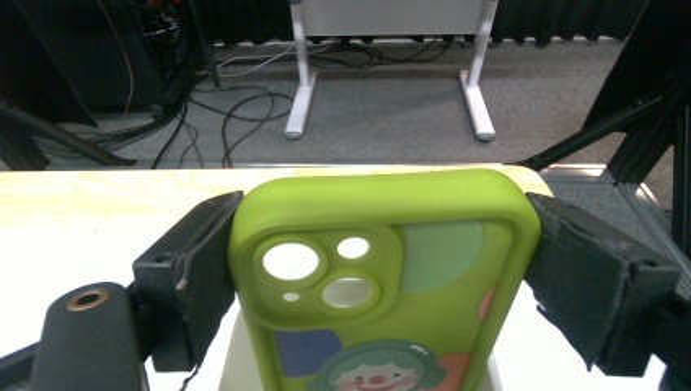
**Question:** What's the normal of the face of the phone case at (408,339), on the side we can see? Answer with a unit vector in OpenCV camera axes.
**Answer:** [0.08, 0.50, -0.86]

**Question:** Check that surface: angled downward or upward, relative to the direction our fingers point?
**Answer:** Down

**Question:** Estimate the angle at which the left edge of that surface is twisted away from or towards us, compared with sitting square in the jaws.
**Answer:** 5° towards

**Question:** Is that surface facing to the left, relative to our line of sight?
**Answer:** Nope

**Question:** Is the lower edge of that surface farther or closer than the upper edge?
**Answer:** Farther

